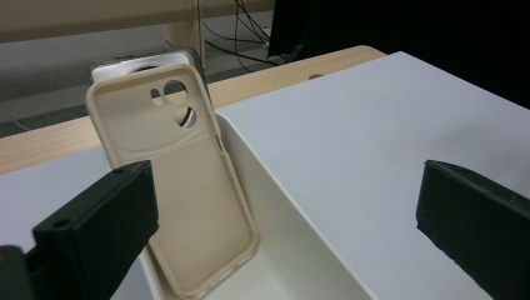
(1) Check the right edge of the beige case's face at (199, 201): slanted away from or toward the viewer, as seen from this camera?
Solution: away
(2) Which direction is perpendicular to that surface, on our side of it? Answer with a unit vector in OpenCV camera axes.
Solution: [0.57, -0.04, -0.82]
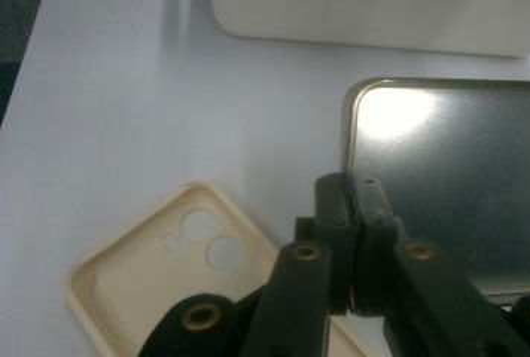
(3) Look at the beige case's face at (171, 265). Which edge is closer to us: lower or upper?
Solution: lower
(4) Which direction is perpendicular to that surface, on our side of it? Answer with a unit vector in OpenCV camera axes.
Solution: [0.04, -0.42, -0.91]
